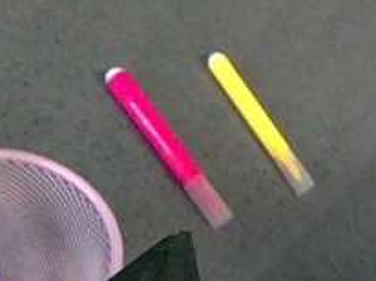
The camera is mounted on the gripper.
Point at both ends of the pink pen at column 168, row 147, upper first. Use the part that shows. column 111, row 69 and column 223, row 223
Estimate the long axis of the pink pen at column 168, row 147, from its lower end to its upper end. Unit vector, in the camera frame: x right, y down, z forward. [-0.55, -0.77, 0.33]
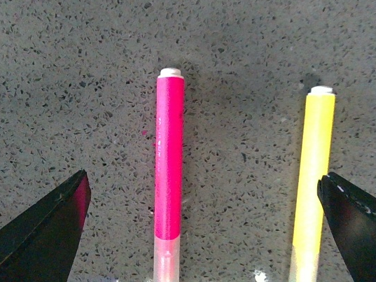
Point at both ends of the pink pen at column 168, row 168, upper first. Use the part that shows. column 170, row 68 and column 167, row 281
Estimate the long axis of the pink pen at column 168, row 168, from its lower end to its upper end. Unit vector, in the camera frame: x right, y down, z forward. [0.02, -1.00, -0.08]
